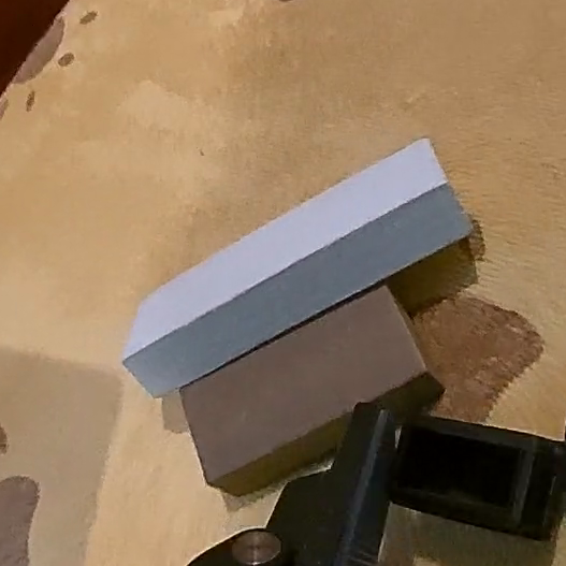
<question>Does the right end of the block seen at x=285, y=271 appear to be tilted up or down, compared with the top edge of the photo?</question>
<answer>up</answer>
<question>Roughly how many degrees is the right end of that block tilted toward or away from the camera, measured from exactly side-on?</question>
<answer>toward by 17 degrees</answer>
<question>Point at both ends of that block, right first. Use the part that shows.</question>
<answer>x=448, y=177 and x=126, y=368</answer>
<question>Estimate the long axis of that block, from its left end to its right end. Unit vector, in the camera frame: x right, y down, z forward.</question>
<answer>(0.83, -0.48, -0.29)</answer>
